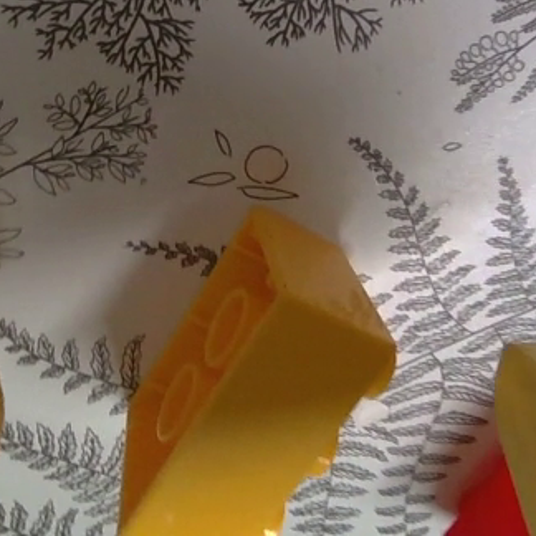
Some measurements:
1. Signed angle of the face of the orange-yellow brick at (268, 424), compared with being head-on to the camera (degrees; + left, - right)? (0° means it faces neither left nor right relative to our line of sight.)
-6
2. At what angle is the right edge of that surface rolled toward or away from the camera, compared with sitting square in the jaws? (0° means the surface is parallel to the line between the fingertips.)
Away by 3 deg
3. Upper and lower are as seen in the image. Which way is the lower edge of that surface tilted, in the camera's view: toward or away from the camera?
Away
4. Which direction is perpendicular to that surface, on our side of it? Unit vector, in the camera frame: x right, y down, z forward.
x=0.09, y=0.44, z=-0.90
